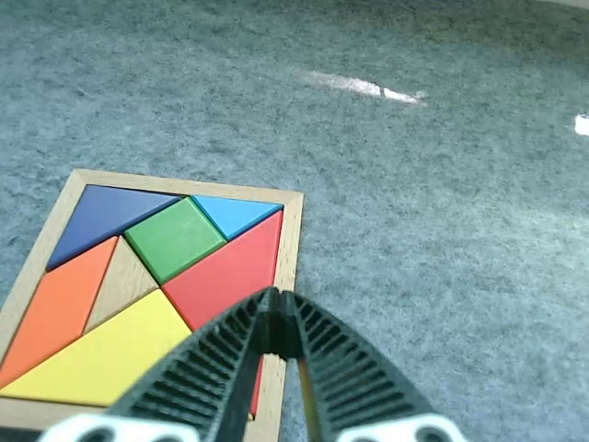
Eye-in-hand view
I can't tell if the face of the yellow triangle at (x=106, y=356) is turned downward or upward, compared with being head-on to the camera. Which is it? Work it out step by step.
Normal (right, down, forward): [0.06, -0.57, -0.82]
Result: upward
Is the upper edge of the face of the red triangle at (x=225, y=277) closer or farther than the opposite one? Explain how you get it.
Normal (right, down, forward): [0.06, -0.56, -0.83]
Result: farther
